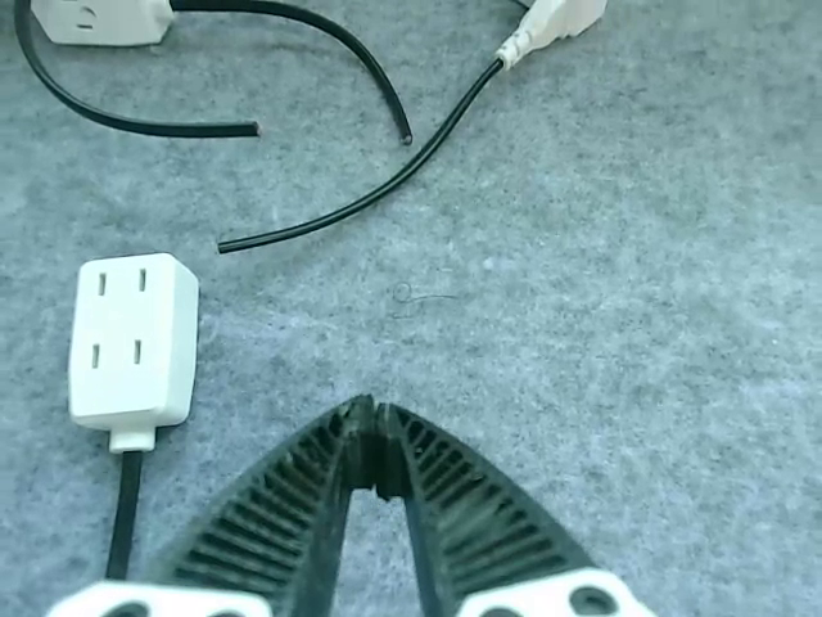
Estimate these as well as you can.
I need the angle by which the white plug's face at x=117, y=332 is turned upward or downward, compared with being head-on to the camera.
19° upward
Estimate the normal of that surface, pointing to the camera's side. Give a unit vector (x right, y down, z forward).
[-0.05, -0.33, -0.94]
